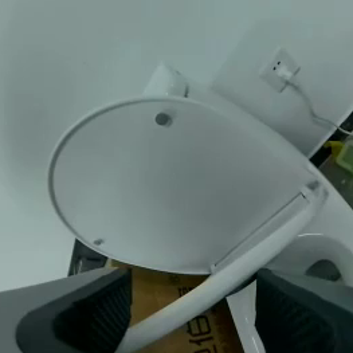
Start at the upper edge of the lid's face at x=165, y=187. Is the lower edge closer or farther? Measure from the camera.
farther
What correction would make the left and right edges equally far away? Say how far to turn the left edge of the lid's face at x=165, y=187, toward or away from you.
turn it 3 degrees away from me
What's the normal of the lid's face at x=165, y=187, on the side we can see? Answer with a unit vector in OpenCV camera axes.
[0.08, 0.65, -0.76]
